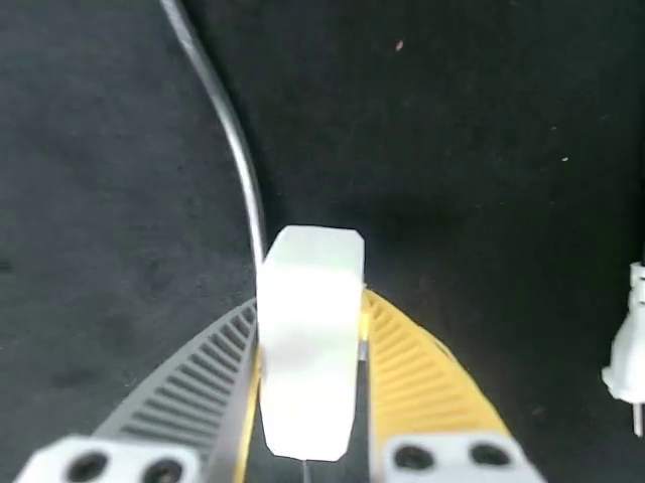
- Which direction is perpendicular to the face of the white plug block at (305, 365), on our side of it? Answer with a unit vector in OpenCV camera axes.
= (-0.06, 0.33, -0.94)
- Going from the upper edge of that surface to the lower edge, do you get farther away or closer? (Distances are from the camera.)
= Farther away.
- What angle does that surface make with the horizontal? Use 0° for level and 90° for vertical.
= 3 deg.
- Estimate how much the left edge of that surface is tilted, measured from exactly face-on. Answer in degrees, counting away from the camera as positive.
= 7
